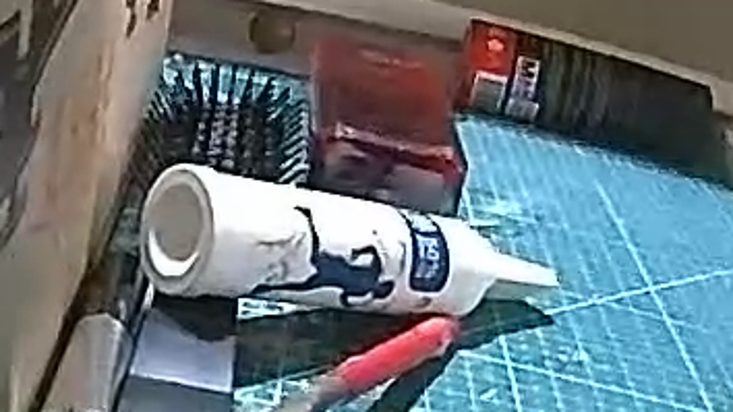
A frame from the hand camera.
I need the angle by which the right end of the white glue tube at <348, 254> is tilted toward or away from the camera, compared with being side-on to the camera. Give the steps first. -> Ends: right <555, 288>; left <139, 228>
Axis, left to right (right, down, forward): [0.79, 0.13, 0.60]
Result: 38 degrees away
